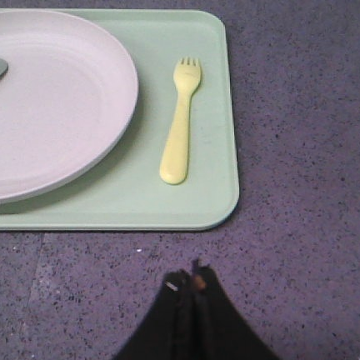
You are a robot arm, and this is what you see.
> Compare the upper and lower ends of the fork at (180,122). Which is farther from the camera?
upper
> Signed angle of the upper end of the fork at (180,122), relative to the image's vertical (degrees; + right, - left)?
8
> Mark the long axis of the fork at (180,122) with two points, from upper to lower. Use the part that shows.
(189,57) and (172,184)
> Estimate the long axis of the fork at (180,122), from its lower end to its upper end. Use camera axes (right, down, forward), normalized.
(0.10, -0.81, 0.58)
